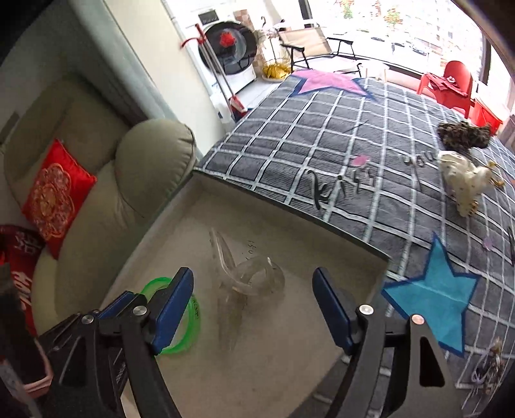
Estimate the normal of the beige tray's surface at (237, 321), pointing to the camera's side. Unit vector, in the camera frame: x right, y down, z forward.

x=-0.25, y=-0.50, z=-0.83

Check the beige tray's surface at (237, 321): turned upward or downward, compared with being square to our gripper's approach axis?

up

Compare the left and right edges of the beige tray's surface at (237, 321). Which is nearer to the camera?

right

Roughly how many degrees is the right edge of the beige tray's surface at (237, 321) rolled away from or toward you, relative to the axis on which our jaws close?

toward by 16 deg

